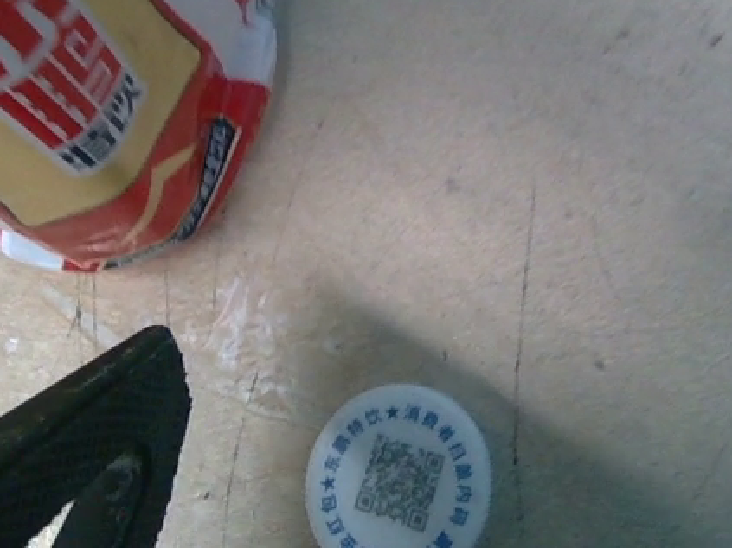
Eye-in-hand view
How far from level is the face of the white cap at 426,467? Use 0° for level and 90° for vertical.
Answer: 6 deg
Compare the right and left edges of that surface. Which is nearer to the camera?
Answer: right
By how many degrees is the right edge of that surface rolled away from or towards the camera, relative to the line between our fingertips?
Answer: towards by 5 deg
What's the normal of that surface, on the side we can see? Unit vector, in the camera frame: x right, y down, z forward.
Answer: x=-0.22, y=-0.25, z=-0.94
